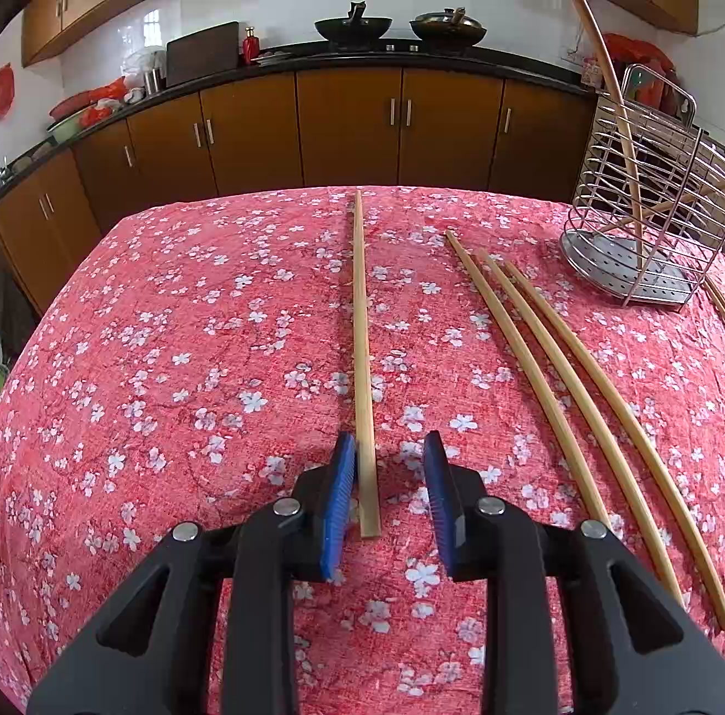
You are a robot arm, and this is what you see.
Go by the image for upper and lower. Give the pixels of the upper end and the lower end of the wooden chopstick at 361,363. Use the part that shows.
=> 358,190 and 370,537
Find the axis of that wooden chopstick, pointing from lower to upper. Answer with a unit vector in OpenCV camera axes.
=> x=-0.03, y=-0.78, z=0.63
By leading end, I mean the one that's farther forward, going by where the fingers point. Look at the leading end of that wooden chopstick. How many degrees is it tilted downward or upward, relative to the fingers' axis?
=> Up by 36 deg
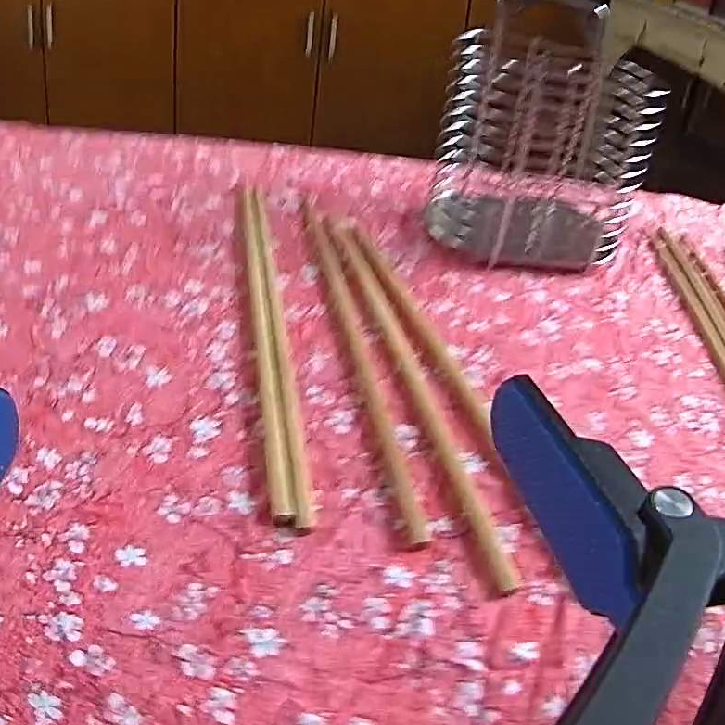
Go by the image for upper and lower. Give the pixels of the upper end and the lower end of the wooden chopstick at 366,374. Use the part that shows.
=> 307,200 and 419,547
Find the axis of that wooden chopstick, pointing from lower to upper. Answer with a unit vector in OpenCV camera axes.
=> x=-0.23, y=-0.69, z=0.69
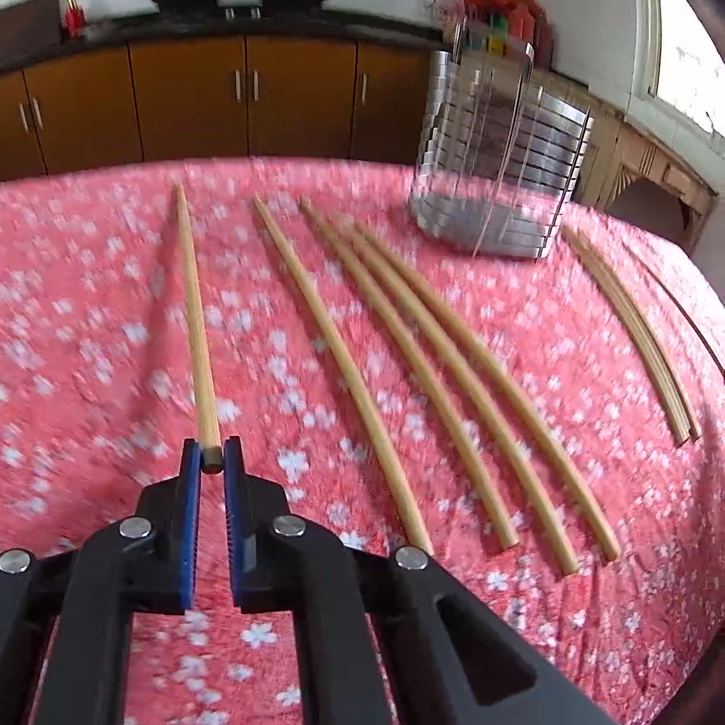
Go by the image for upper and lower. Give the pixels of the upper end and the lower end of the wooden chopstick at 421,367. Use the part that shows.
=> 303,201 and 510,547
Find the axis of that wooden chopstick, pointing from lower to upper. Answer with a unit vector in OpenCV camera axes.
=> x=-0.41, y=-0.74, z=0.53
